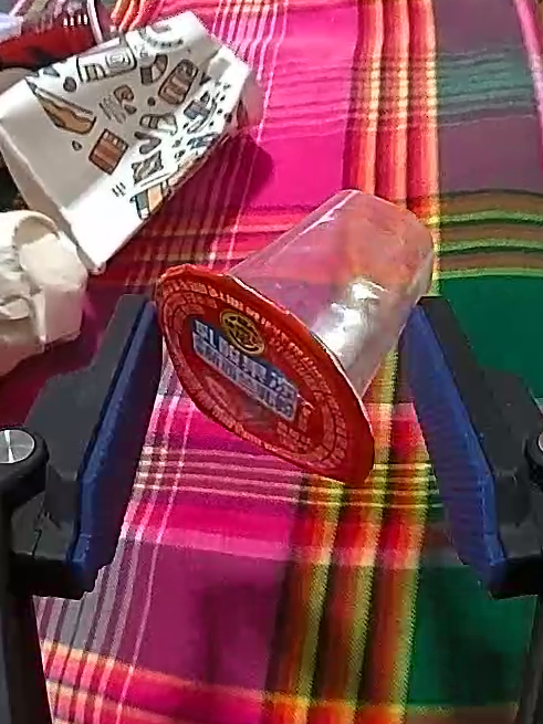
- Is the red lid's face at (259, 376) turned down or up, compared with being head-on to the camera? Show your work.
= Normal (right, down, forward): (-0.58, 0.58, -0.56)
Result: Down.
